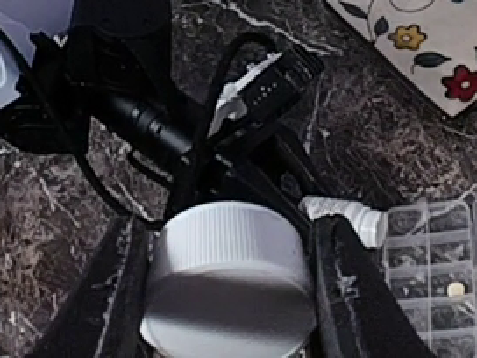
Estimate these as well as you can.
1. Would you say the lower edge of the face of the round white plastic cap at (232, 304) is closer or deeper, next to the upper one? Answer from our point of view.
Deeper
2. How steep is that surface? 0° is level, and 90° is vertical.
69°
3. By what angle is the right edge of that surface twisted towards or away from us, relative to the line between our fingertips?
Away from us by 2°
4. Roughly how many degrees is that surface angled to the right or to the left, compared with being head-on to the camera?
To the right by 3°
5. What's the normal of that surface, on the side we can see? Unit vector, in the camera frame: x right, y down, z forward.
(0.04, 0.60, -0.80)
